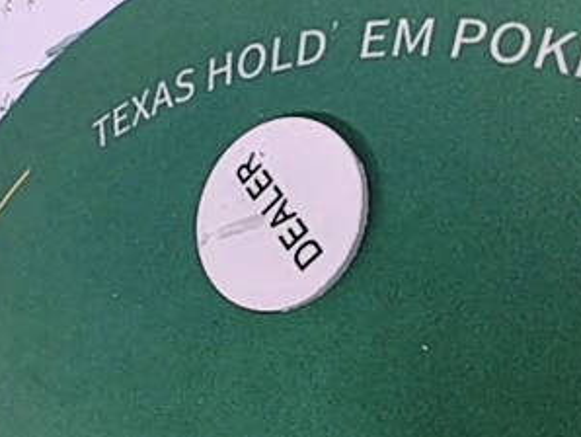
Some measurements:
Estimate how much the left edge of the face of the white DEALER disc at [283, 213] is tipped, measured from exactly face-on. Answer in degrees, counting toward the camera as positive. -34
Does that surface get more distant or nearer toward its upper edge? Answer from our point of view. more distant
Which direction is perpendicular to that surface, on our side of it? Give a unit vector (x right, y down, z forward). (-0.53, -0.23, -0.82)
